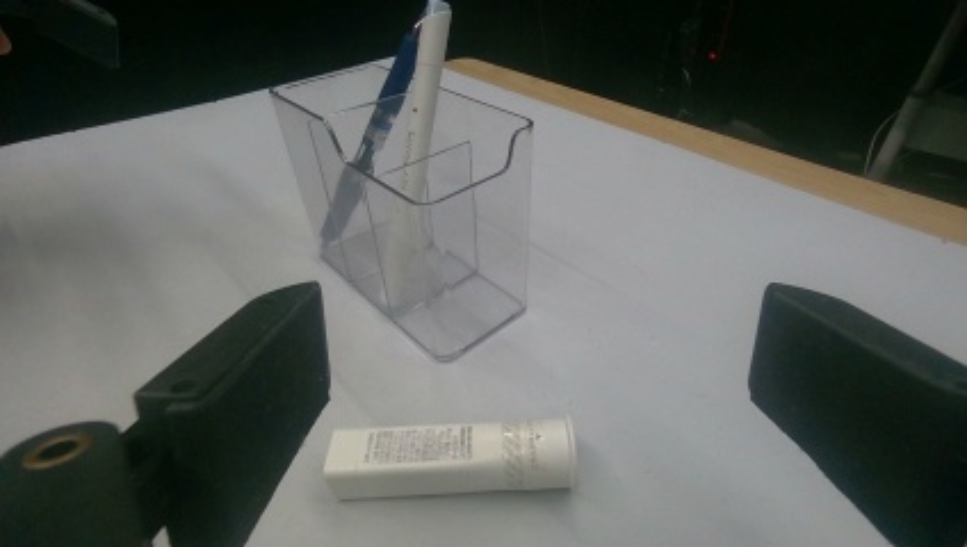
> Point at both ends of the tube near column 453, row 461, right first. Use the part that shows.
column 576, row 452 and column 325, row 469
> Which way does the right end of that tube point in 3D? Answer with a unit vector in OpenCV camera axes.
(0.99, -0.09, -0.05)
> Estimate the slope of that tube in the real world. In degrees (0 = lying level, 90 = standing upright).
4°.
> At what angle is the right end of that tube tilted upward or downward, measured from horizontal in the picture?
4° up.
